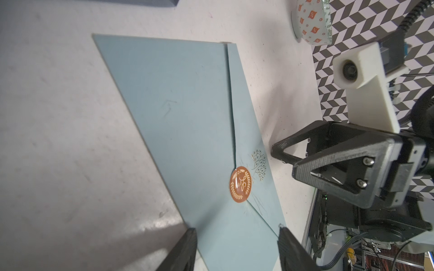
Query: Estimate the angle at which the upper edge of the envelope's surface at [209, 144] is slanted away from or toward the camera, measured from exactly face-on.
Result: 3 deg away
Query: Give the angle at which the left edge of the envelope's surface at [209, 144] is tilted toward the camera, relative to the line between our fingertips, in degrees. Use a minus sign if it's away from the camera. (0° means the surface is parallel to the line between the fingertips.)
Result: 48
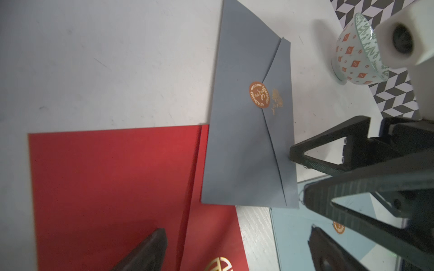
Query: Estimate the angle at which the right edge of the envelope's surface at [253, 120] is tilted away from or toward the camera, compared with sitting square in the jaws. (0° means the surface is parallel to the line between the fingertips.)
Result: 29 deg away
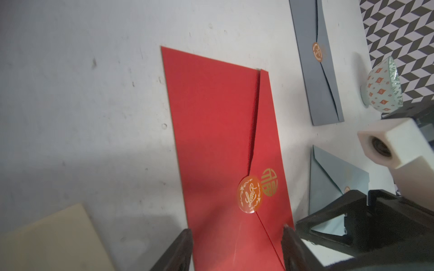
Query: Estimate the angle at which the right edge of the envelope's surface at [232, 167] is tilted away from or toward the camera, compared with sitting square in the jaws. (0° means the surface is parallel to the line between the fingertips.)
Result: 34 deg away
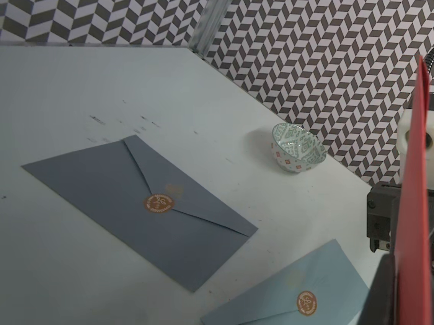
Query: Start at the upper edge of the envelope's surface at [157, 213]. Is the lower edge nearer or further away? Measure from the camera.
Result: Nearer
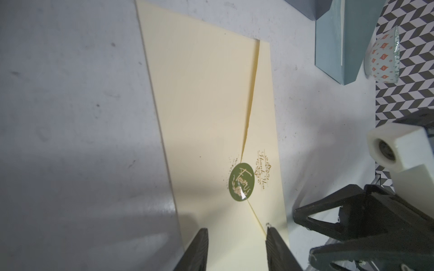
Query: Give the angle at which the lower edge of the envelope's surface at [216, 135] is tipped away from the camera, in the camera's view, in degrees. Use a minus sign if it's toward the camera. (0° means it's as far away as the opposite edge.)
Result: -2
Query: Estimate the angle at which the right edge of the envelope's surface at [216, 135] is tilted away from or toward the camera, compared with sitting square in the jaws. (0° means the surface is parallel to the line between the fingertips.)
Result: 39 deg away
